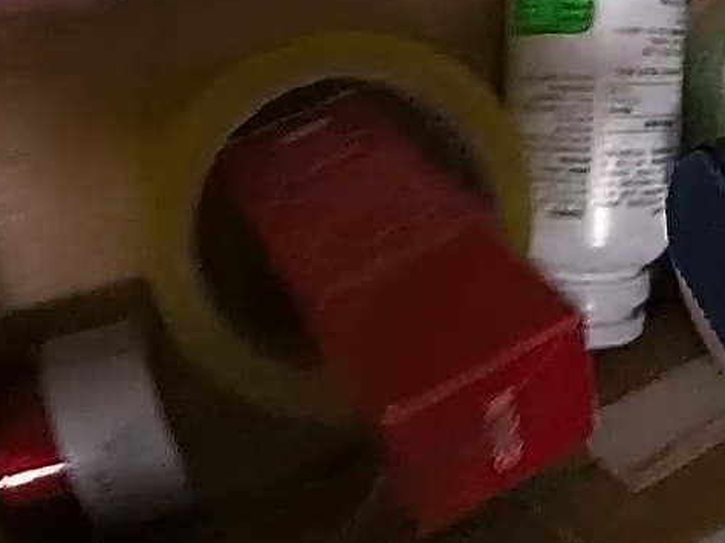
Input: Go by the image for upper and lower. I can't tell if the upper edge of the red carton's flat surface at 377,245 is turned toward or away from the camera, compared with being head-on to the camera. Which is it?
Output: Away from the camera.
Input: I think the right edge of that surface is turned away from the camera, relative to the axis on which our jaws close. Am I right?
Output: No.
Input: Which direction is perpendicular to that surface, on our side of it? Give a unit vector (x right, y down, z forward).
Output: x=-0.26, y=-0.64, z=-0.72
